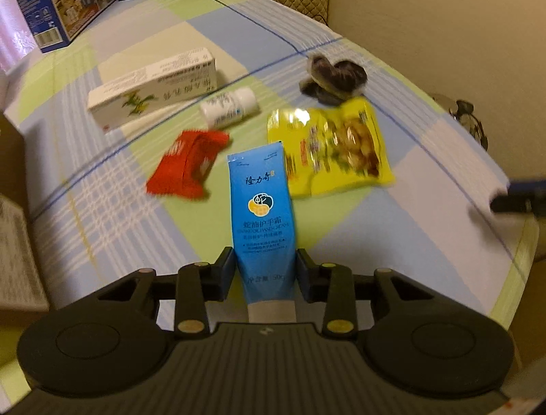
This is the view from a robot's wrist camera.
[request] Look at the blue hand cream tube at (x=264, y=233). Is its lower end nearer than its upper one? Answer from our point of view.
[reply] yes
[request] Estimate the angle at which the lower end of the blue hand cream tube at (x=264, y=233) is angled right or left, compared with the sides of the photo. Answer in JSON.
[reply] {"direction": "right", "degrees": 6}
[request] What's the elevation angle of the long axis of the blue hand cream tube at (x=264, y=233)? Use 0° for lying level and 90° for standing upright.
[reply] 5°
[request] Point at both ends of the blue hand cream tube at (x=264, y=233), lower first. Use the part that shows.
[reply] (x=273, y=323) and (x=255, y=144)
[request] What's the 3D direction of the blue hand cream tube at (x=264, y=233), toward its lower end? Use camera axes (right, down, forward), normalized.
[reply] [0.11, 0.89, -0.44]
